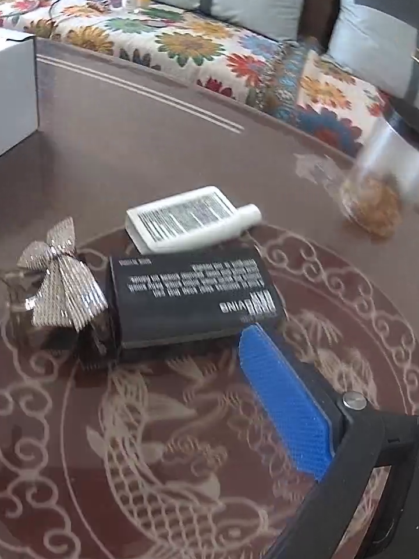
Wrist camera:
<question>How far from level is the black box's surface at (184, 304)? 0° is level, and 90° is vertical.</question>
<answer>1°.</answer>
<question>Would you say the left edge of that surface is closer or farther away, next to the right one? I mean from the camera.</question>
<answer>Closer.</answer>
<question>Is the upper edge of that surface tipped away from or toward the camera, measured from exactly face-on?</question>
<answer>Away.</answer>
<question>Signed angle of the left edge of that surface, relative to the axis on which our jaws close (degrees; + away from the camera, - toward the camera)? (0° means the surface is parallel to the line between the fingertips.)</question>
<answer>-2</answer>
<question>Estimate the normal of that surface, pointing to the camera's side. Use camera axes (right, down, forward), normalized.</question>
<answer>(0.30, -0.52, -0.80)</answer>
